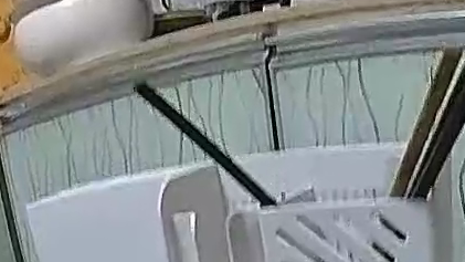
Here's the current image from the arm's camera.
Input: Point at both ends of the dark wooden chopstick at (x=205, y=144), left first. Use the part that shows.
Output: (x=137, y=85) and (x=273, y=206)
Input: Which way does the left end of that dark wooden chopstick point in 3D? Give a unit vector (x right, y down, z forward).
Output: (-0.69, -0.69, -0.20)
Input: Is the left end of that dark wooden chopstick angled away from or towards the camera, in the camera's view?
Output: towards
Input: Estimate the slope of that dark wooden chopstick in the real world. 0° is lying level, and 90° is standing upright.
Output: 52°
